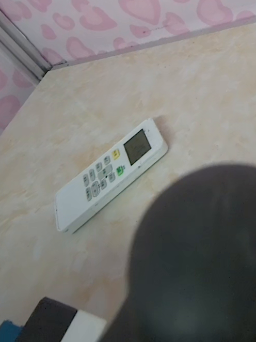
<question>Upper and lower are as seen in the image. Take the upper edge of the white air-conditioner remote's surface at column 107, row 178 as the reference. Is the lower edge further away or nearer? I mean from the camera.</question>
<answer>nearer</answer>
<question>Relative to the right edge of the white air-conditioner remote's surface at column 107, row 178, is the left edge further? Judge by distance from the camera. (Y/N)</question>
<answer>Y</answer>
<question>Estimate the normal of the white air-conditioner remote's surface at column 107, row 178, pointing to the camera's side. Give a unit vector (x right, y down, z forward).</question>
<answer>x=-0.56, y=-0.50, z=-0.66</answer>
